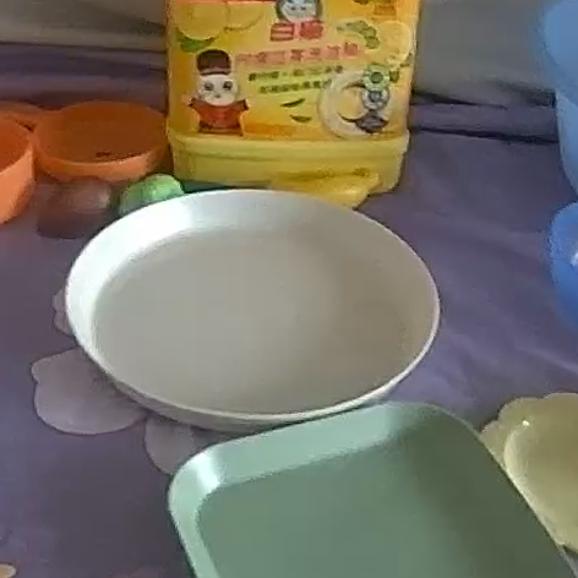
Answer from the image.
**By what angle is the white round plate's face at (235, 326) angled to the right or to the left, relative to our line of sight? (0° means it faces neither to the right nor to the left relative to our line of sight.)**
0°

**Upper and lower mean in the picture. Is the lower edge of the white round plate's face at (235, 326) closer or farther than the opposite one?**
closer

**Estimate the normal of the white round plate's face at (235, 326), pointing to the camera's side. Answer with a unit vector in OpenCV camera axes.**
(0.04, -0.79, -0.61)

